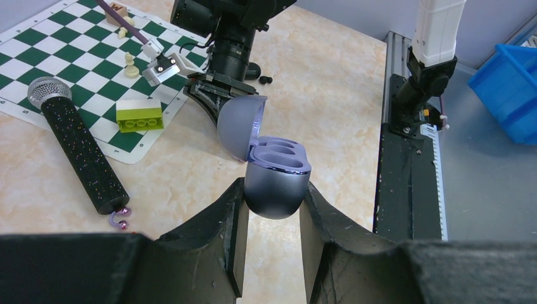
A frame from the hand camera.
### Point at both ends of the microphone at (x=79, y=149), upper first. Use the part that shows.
(x=38, y=77) and (x=116, y=211)

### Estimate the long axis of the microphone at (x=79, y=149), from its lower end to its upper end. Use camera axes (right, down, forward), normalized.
(-0.61, -0.74, 0.27)

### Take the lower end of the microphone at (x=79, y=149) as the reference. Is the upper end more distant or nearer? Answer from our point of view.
More distant.

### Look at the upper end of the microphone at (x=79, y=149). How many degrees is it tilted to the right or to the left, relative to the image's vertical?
30 degrees left.

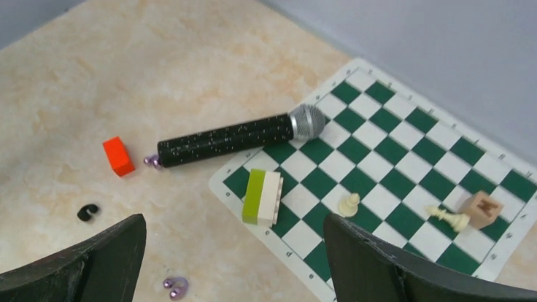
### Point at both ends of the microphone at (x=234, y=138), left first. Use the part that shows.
(x=143, y=159) and (x=326, y=117)

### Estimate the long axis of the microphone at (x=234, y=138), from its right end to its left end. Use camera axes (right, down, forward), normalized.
(-0.97, 0.22, -0.10)

